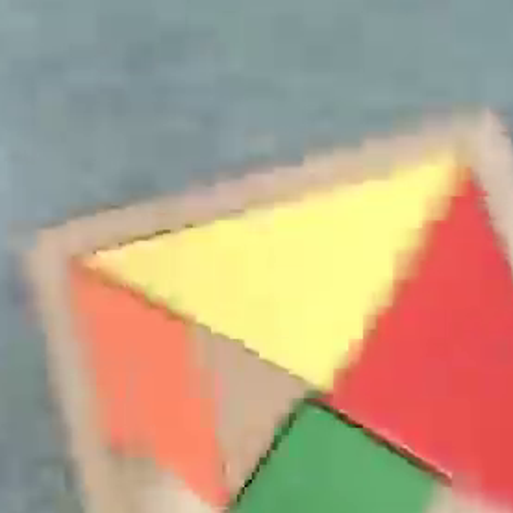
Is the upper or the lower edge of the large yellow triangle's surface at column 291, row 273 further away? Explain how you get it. Normal (right, down, forward): x=0.17, y=-0.21, z=-0.96
Result: Upper
